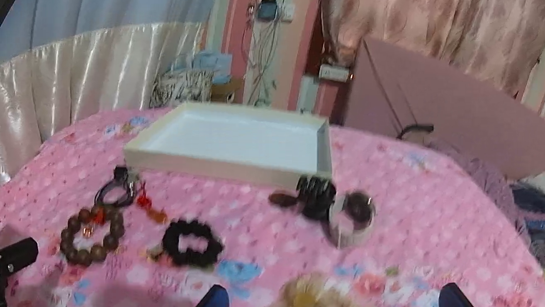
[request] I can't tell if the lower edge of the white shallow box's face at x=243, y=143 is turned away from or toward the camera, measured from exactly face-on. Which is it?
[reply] Toward the camera.
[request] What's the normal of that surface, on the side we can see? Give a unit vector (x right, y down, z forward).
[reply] (0.10, -0.88, -0.47)
